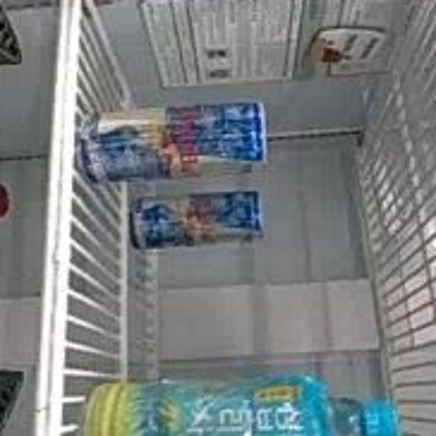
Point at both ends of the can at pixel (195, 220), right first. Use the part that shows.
(259, 216) and (130, 224)
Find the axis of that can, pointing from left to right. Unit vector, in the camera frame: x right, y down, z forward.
[1.00, -0.06, -0.03]
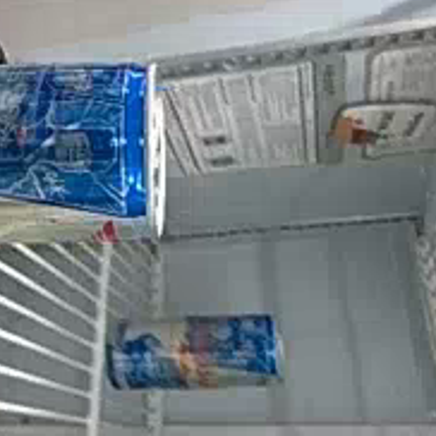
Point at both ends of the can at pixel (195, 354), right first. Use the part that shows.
(281, 347) and (108, 360)
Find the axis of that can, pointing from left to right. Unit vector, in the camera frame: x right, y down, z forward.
[0.99, -0.13, -0.10]
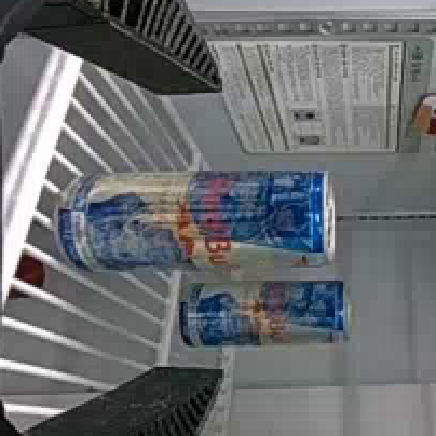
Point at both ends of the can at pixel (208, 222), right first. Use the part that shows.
(334, 223) and (55, 221)
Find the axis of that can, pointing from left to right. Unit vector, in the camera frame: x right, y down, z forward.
[0.95, 0.00, -0.31]
